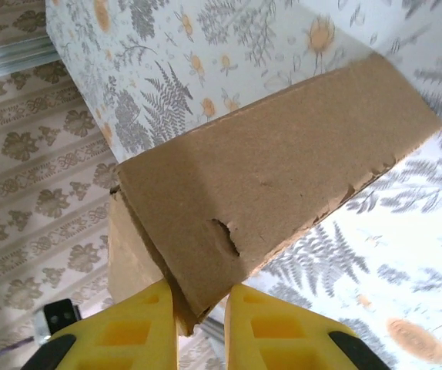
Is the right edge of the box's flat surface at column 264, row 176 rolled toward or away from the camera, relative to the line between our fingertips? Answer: away
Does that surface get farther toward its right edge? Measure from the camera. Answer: yep
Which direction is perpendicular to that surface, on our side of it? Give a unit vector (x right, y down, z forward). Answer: x=0.34, y=-0.34, z=-0.87
